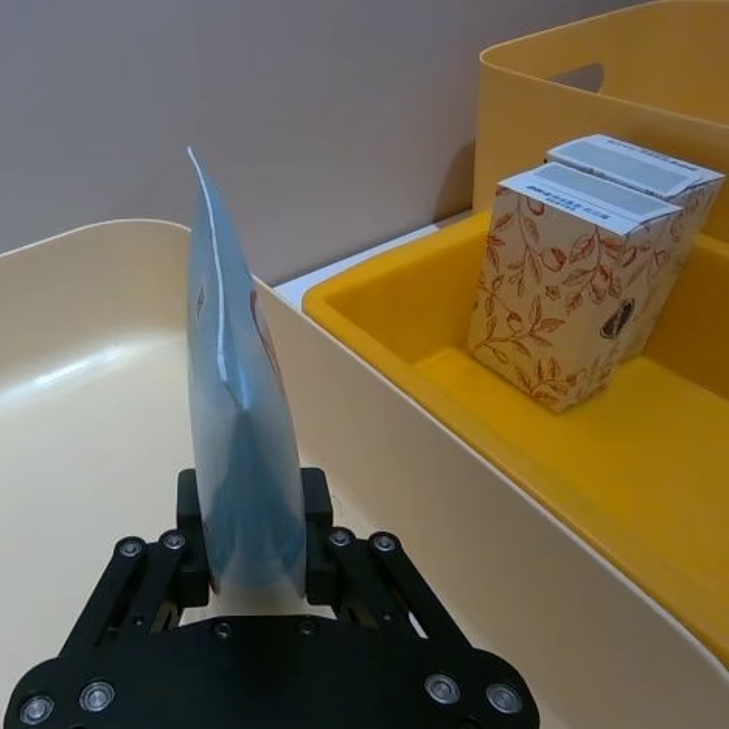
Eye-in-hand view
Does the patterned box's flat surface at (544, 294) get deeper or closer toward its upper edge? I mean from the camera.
closer
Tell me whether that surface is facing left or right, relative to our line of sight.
left
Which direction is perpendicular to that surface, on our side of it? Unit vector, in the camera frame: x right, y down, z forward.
x=-0.76, y=0.39, z=-0.51
